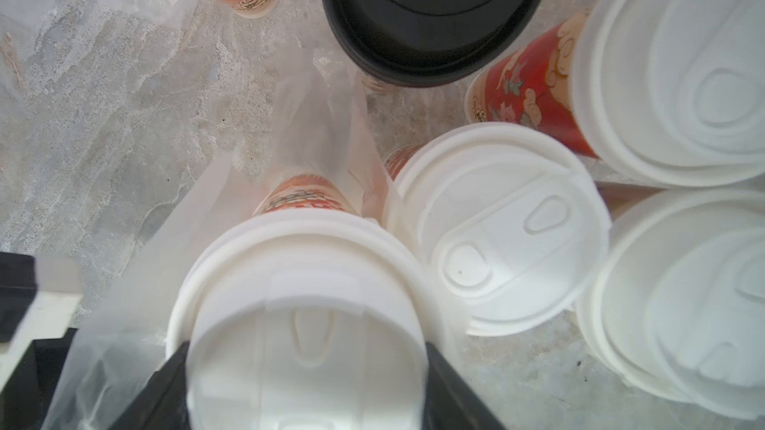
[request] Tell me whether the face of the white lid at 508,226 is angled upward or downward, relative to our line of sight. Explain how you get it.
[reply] Normal (right, down, forward): (0.10, 0.23, -0.97)
Result: Down.
